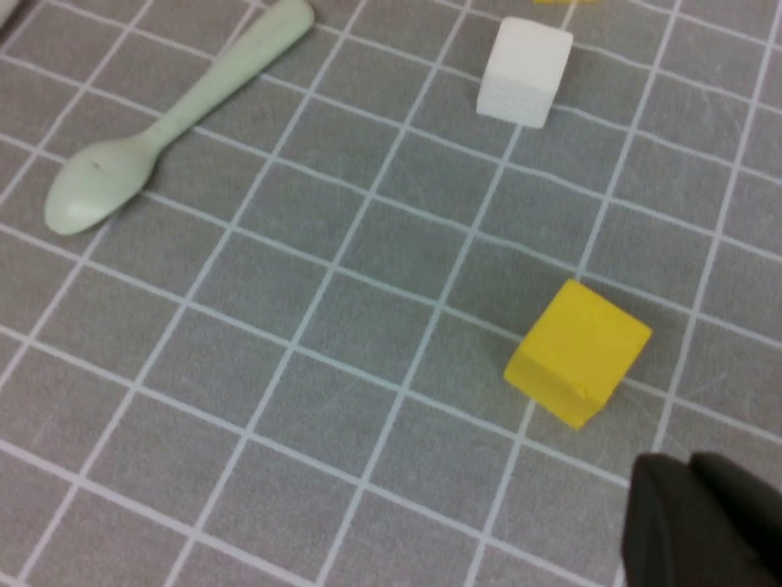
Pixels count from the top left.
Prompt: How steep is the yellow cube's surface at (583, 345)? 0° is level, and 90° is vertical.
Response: 1 degree

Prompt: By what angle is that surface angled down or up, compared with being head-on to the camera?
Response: 20 degrees up

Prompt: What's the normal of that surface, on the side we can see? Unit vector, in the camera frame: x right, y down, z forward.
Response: (0.02, -0.40, -0.92)

